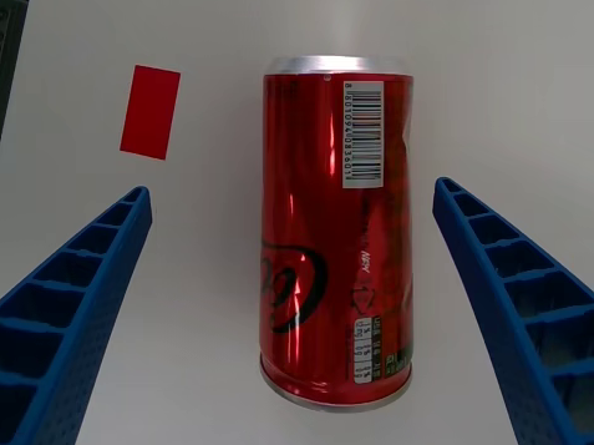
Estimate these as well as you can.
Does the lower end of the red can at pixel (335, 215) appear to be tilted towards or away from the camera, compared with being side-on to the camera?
Away from the camera
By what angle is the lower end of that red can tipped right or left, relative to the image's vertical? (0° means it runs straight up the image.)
3° left
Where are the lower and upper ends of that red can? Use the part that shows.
(324, 406) and (344, 57)
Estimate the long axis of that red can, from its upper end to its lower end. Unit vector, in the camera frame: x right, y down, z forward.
[-0.06, 0.96, 0.25]
